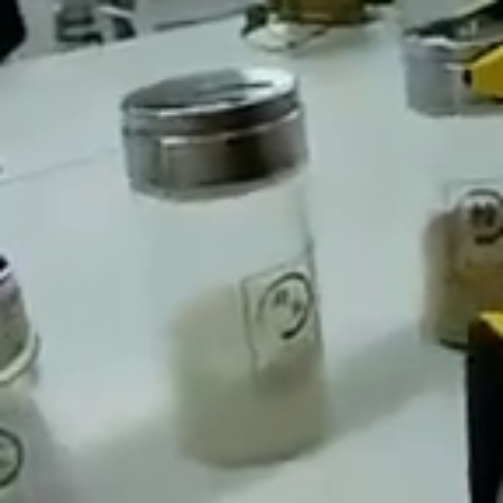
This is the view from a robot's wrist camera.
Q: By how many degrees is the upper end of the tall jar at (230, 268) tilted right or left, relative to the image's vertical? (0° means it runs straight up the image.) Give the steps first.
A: Ends: upper (205, 73); lower (255, 462)
Result: left by 7 deg
